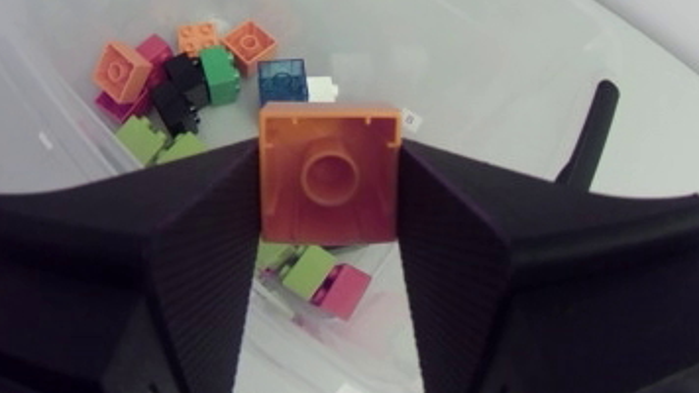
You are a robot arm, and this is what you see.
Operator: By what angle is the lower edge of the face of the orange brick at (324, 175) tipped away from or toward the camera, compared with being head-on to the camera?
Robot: away by 15°
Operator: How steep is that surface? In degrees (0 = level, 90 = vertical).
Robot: 34°
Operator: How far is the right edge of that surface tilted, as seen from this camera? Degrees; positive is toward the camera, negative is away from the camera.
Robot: -1
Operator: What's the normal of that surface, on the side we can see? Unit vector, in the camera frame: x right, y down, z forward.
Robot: (0.07, 0.31, -0.95)
